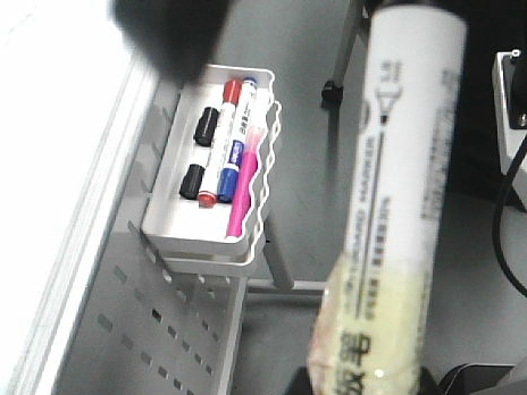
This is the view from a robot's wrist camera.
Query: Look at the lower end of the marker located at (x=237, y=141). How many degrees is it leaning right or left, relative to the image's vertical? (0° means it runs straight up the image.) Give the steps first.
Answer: Ends: lower (x=223, y=202); upper (x=251, y=77)
Result: 13 degrees left
